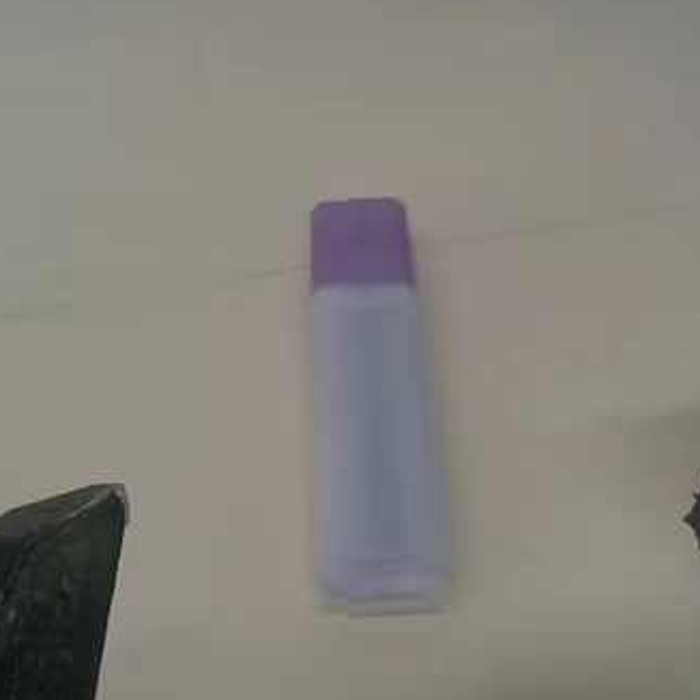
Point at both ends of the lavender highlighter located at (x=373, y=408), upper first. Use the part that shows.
(x=362, y=199) and (x=383, y=614)
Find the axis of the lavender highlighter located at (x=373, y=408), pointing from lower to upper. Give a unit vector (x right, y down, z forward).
x=-0.02, y=-0.73, z=0.68
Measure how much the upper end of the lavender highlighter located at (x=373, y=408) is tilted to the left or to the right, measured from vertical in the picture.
to the left by 3°
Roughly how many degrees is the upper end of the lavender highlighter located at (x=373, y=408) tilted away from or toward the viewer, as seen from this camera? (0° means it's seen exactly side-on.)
away from the viewer by 42°
